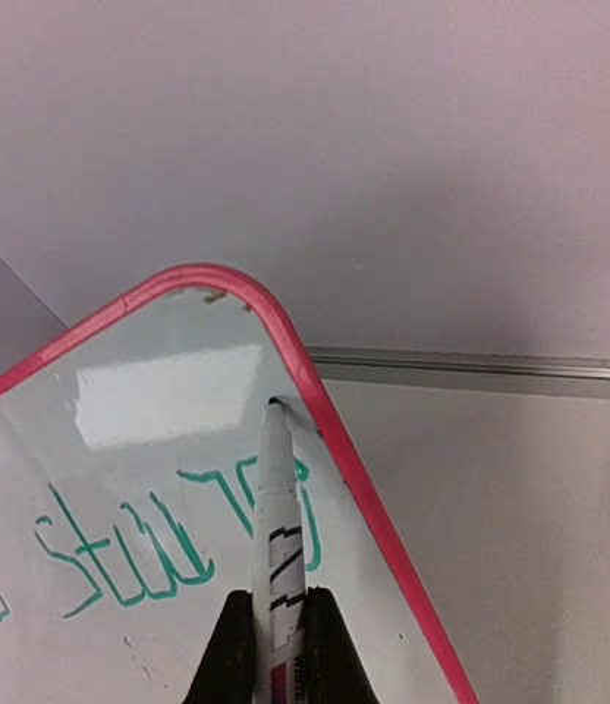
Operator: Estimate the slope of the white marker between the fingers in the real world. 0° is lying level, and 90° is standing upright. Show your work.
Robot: Ends: lower (281,703); upper (276,399)
Axis, upper to lower (right, down, forward): x=0.06, y=0.52, z=-0.85
Up: x=-0.43, y=-0.65, z=-0.63
Result: 10 degrees
